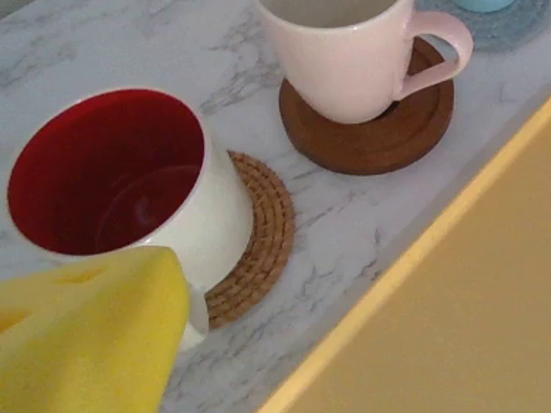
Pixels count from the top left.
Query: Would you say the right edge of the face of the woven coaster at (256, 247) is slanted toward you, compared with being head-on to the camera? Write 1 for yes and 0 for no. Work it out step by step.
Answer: Normal (right, down, forward): x=-0.21, y=-0.40, z=-0.89
Result: 1
